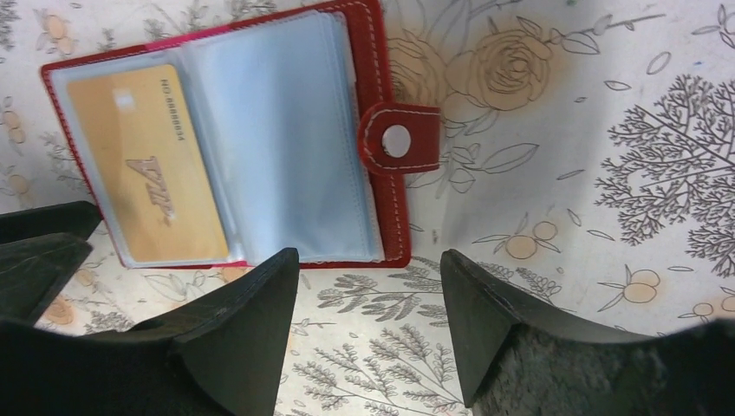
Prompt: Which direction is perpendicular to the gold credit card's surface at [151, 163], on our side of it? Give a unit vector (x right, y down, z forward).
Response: (-0.22, 0.34, -0.92)

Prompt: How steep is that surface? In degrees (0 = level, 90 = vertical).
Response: 2°

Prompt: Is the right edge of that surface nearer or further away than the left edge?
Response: nearer

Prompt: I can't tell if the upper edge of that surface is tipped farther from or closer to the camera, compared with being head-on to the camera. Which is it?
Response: closer to the camera

